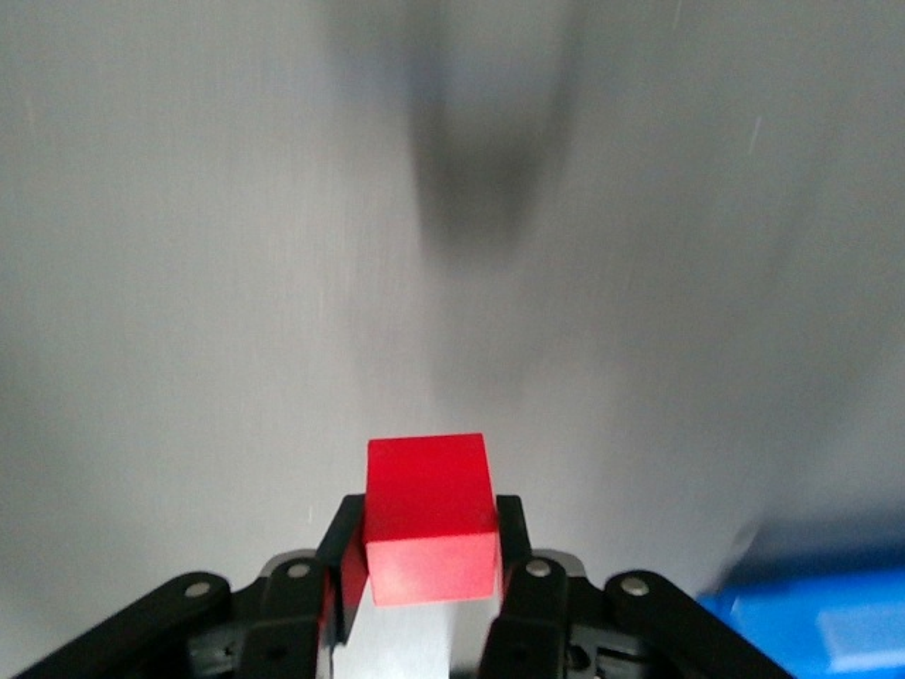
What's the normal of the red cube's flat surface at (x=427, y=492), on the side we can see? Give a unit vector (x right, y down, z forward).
[0.00, -0.76, -0.65]
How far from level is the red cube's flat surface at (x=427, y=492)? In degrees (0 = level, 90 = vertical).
88°
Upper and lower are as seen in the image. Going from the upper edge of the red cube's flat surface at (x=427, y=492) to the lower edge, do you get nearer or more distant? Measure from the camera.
Nearer
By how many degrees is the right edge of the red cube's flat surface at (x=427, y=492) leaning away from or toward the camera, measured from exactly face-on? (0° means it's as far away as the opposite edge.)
2° toward the camera
